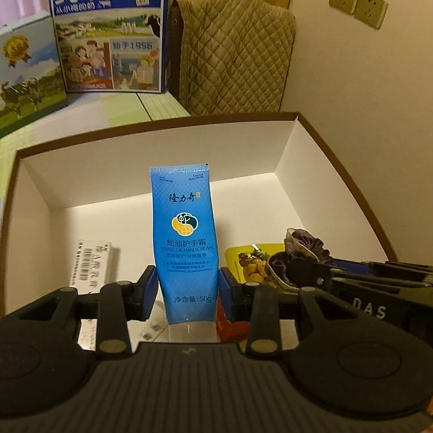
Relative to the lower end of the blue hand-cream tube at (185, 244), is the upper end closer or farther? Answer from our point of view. farther
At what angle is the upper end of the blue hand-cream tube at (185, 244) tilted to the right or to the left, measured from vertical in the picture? to the left by 5 degrees
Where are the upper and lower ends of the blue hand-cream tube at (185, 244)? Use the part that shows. (178, 164) and (192, 323)
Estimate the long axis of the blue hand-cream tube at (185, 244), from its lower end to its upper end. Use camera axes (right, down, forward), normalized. (-0.13, -0.89, 0.43)
